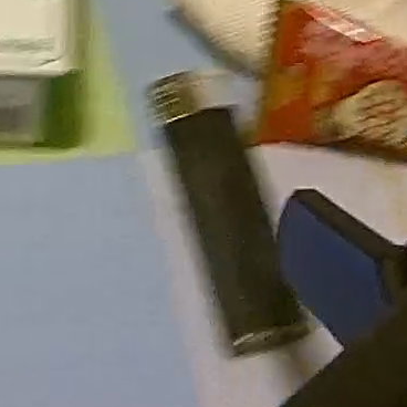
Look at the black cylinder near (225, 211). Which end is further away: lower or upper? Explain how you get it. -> Ends: lower (271, 350); upper (177, 72)
Axis, upper to lower (right, down, forward): (0.28, 0.86, -0.43)
Result: Upper
